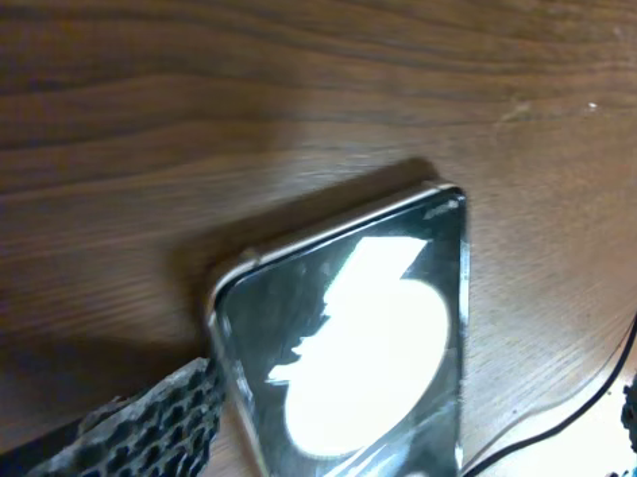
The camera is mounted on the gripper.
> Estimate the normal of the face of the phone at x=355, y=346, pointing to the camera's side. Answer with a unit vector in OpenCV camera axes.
[0.48, 0.37, -0.80]
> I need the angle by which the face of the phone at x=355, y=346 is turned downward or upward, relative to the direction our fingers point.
2 degrees down.
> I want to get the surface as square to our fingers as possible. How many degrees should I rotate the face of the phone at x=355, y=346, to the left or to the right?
Turn it 42 degrees left.
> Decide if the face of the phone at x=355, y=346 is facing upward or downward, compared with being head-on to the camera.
Down.
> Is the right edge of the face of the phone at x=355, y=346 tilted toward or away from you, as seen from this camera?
Away.
